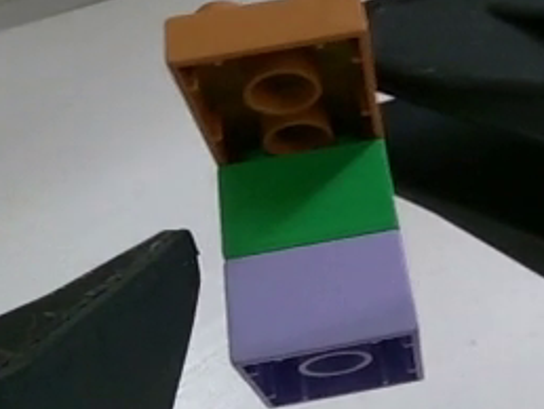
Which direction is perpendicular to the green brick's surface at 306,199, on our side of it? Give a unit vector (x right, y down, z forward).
(-0.23, -0.41, -0.89)

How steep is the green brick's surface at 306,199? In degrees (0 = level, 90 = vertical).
32°

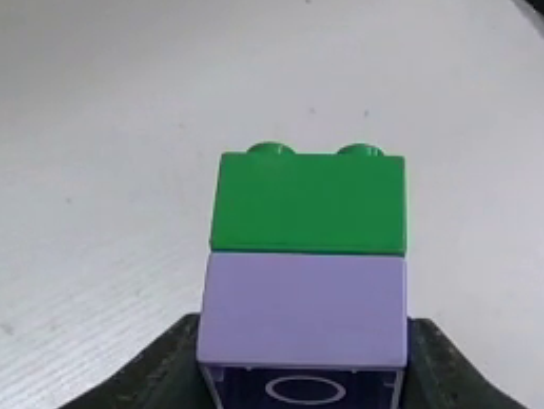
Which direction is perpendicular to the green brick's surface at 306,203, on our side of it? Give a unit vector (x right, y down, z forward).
(-0.06, -0.56, -0.82)

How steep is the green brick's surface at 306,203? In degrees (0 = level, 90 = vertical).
25°

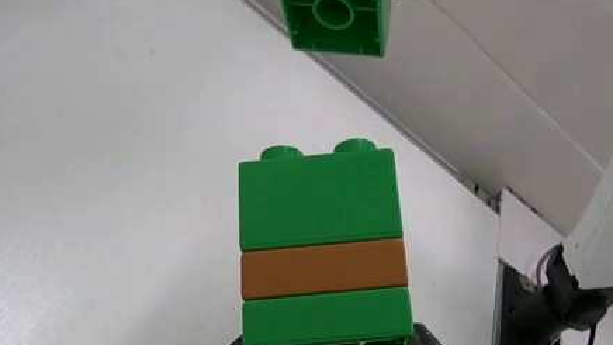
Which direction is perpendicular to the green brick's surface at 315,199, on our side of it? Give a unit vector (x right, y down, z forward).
(-0.13, -0.44, -0.89)

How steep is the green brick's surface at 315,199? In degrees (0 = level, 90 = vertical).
44°

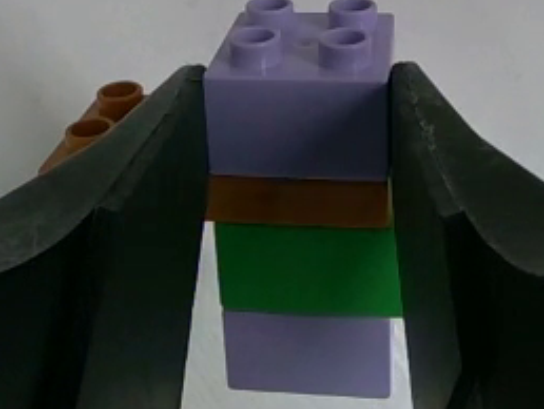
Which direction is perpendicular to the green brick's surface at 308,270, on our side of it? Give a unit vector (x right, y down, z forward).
(-0.16, 0.58, -0.80)

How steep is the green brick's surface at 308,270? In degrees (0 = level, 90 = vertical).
43°

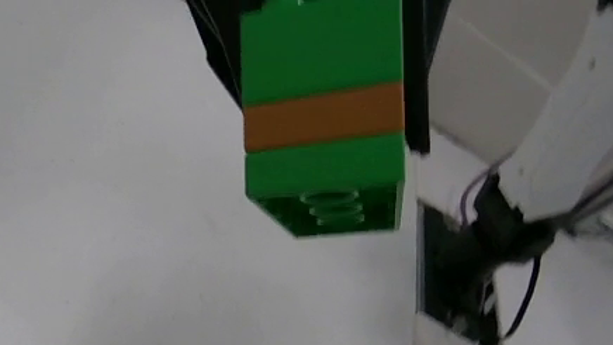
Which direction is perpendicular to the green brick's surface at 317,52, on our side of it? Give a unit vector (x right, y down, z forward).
(-0.11, -0.24, -0.97)

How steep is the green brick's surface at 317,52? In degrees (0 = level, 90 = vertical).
54°

